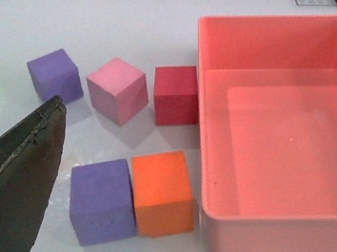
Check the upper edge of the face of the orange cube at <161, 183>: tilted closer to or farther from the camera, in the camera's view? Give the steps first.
Normal (right, down, forward): [-0.03, -0.65, -0.76]
Result: Farther
